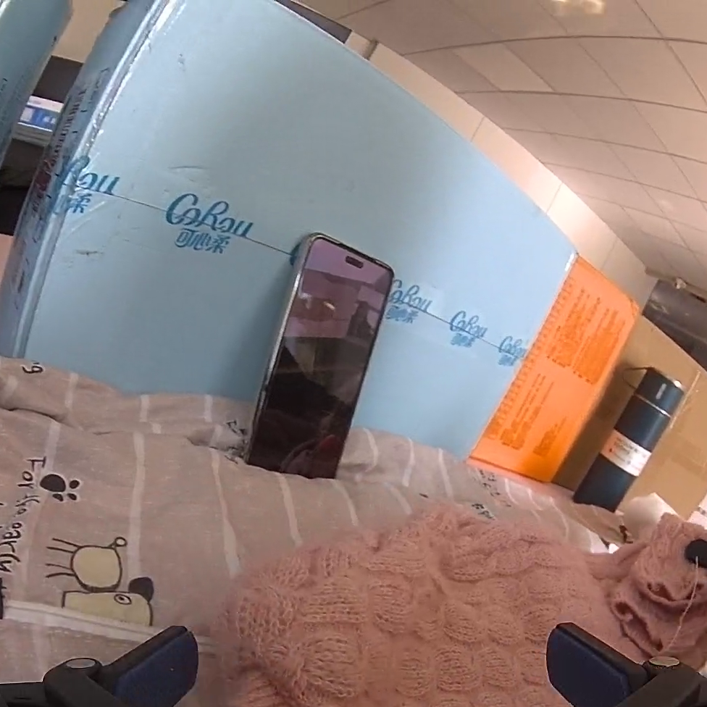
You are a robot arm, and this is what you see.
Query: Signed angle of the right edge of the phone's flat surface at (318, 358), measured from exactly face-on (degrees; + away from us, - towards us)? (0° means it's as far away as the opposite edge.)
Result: 34
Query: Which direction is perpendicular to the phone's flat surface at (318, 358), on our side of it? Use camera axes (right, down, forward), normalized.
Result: (0.61, 0.11, -0.78)
